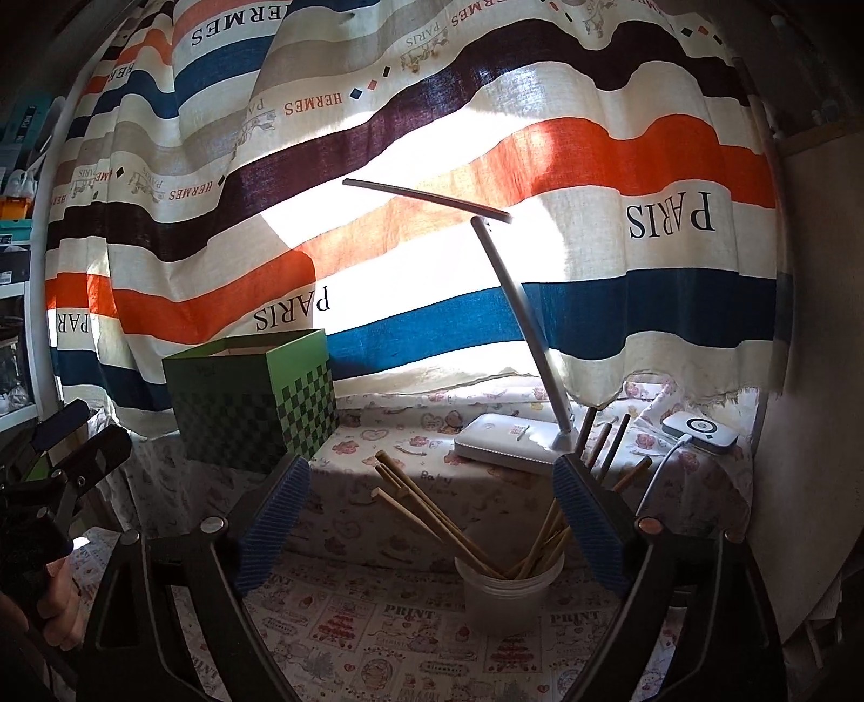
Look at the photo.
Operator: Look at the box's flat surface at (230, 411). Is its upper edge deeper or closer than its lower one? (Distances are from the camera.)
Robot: closer
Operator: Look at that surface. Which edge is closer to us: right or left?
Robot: right
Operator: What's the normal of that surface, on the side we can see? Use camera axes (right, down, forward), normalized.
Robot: [-0.12, 0.23, -0.97]
